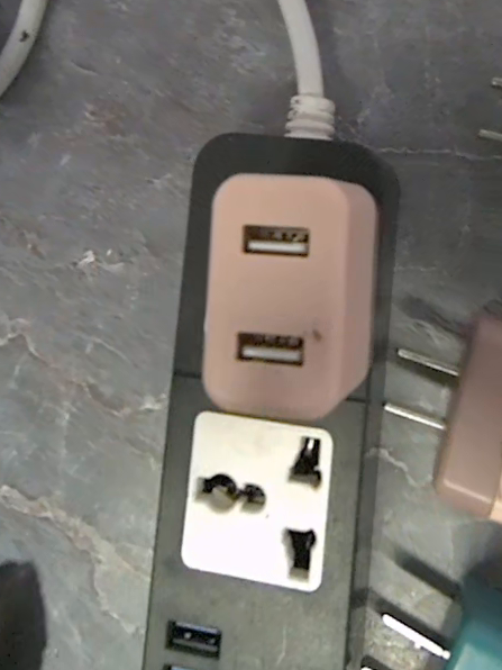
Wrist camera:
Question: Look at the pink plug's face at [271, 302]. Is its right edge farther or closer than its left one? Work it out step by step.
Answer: Normal (right, down, forward): [-0.29, 0.11, -0.95]
Result: Closer

